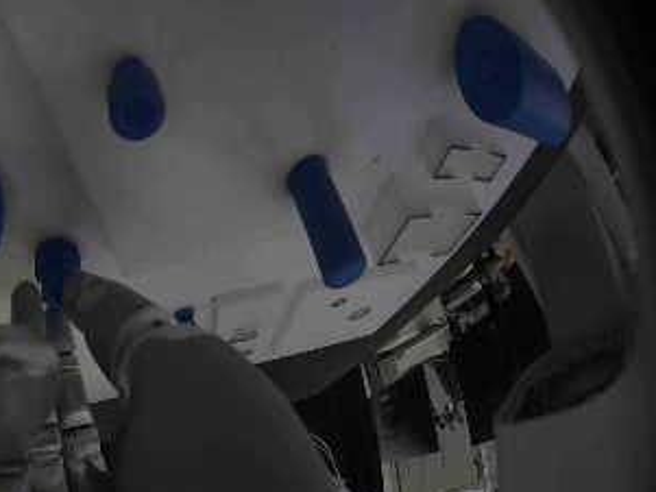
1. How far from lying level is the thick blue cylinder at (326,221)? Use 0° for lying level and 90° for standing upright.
85 degrees
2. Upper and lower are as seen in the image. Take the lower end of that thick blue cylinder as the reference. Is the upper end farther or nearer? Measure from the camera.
farther
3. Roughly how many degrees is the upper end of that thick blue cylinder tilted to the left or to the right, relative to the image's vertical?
left by 24 degrees
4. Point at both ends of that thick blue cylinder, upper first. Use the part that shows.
(297,162) and (351,283)
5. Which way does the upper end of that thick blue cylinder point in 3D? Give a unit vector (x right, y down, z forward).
[-0.42, -0.83, 0.37]
